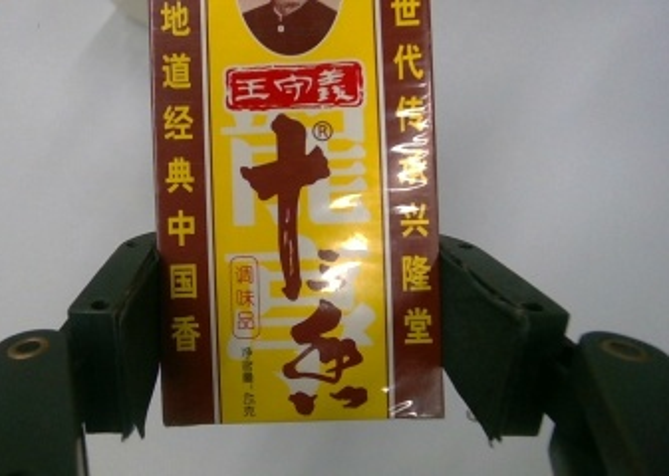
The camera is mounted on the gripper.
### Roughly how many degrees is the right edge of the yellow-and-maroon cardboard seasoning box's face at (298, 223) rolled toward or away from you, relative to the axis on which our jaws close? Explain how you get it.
Normal (right, down, forward): [0.19, -0.01, -0.98]
Line between the fingertips: [0.98, 0.00, 0.19]
Result: 0°.

